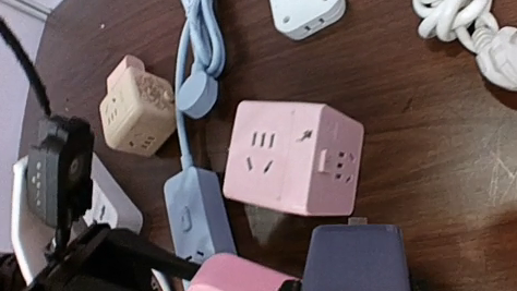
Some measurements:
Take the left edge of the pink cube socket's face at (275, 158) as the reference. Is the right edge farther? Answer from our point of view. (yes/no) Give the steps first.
Normal (right, down, forward): (-0.62, -0.17, -0.76)
Result: no

